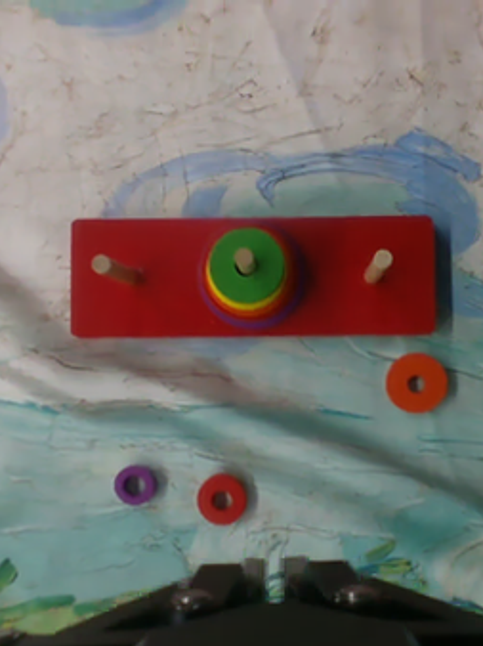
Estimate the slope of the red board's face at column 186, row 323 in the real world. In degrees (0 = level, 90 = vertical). 0 deg.
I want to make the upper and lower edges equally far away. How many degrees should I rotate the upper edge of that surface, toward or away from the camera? Turn it 4 deg toward the camera.
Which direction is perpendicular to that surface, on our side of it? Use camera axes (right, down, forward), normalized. [-0.08, -0.08, -0.99]
